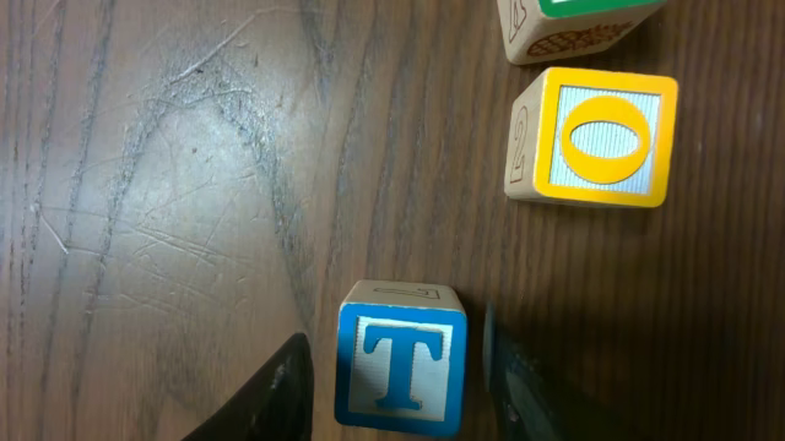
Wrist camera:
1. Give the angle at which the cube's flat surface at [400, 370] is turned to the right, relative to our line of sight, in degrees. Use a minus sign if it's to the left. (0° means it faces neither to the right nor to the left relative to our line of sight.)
0
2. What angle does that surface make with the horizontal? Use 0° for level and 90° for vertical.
3 degrees
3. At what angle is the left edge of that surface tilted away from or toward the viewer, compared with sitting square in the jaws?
1 degree away from the viewer
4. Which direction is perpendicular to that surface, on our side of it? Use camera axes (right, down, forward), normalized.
x=-0.02, y=-0.02, z=-1.00
